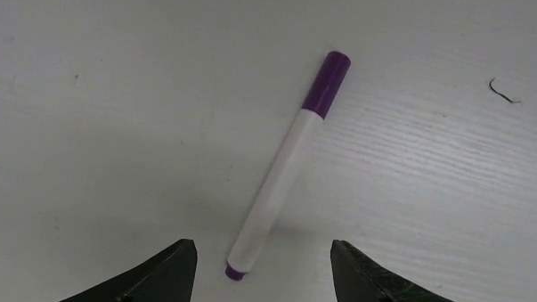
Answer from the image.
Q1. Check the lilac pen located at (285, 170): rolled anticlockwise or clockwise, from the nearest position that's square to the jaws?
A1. clockwise

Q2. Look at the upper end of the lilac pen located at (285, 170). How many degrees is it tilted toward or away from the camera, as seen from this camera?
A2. 4° toward

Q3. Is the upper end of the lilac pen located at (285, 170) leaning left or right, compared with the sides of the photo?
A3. right

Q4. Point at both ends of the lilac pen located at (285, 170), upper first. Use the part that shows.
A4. (340, 52) and (233, 279)

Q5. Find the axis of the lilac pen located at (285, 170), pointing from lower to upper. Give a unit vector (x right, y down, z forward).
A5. (0.42, -0.91, -0.03)

